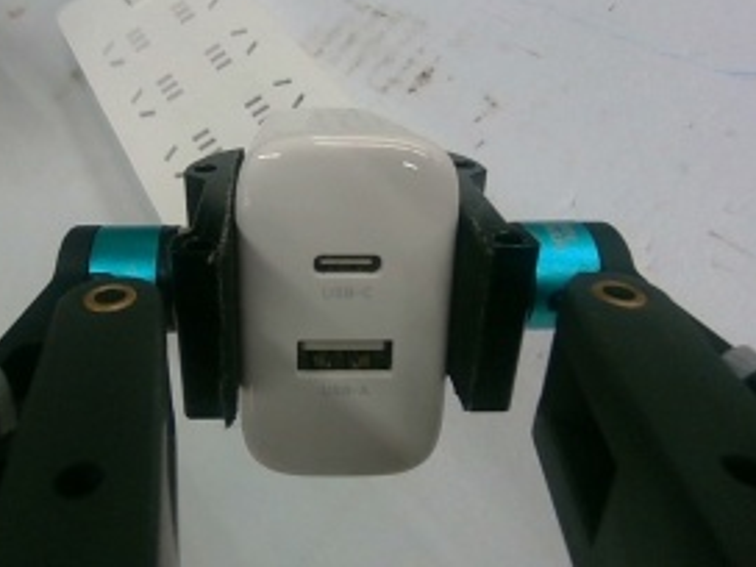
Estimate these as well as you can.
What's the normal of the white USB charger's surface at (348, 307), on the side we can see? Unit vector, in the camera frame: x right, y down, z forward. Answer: (0.13, 0.31, -0.94)
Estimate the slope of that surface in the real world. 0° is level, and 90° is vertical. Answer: 46 degrees
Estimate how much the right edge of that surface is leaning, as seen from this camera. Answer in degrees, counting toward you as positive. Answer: -5
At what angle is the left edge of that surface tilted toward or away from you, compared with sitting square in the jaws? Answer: Away by 2 degrees
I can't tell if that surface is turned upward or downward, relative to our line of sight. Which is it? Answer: Down
